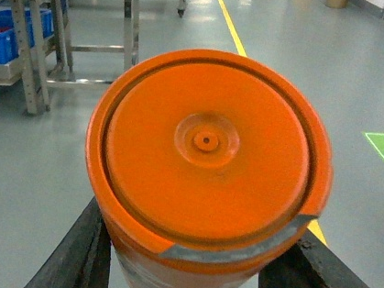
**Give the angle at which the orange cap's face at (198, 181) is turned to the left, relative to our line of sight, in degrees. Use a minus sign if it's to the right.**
-8

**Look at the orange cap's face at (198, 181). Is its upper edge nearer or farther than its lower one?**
farther

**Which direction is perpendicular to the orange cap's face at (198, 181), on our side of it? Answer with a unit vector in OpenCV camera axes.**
(0.12, -0.28, -0.95)

